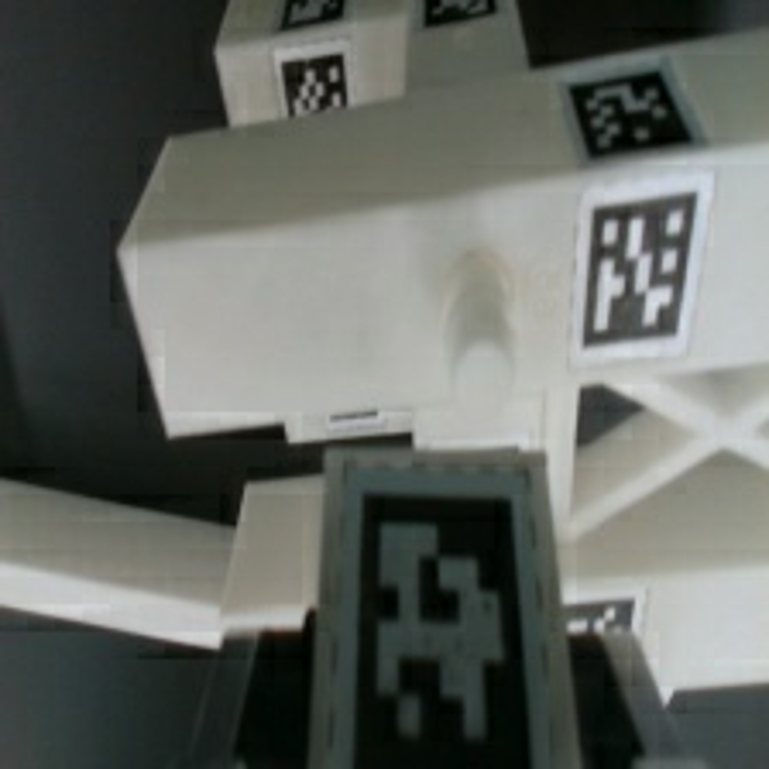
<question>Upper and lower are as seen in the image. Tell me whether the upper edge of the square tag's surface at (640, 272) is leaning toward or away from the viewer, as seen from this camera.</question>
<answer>Toward the viewer.</answer>
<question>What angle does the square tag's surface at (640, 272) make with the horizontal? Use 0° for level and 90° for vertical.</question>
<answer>3°.</answer>
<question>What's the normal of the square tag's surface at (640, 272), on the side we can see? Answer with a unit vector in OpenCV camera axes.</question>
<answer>(-0.04, 0.60, -0.80)</answer>
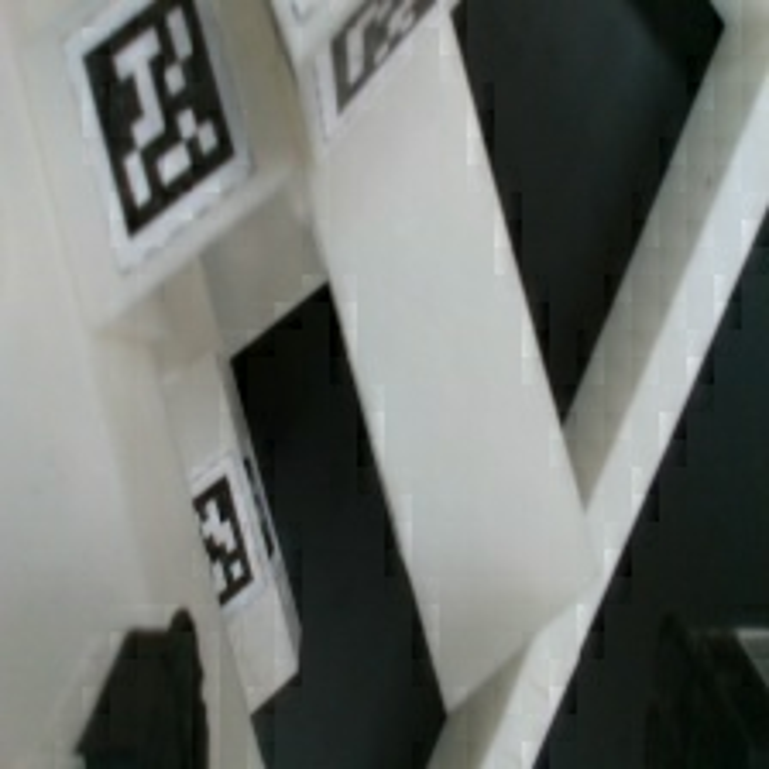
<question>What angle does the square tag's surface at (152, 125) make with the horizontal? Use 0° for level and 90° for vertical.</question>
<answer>15°.</answer>
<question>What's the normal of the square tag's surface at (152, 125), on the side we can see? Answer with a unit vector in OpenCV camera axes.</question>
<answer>(0.02, 0.11, -0.99)</answer>
